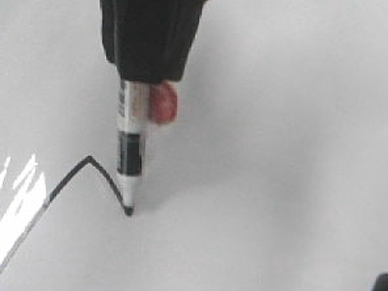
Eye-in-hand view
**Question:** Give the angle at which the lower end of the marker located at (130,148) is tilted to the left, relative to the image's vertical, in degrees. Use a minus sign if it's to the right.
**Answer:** 3

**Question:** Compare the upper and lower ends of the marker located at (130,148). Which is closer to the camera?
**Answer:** upper

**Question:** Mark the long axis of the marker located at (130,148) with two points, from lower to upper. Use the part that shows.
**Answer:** (126,215) and (134,81)

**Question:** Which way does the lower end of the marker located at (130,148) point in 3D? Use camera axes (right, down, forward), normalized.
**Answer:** x=-0.10, y=0.81, z=0.58

